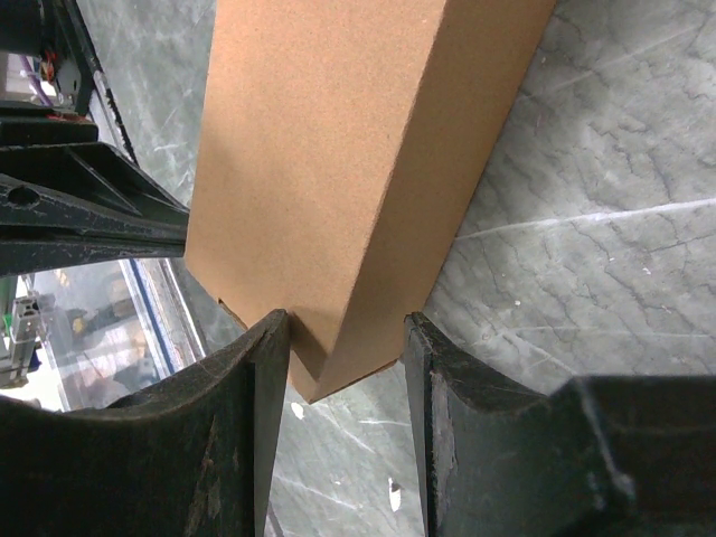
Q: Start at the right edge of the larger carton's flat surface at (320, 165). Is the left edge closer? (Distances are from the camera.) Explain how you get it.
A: Normal (right, down, forward): x=-0.67, y=0.18, z=-0.72
Result: No
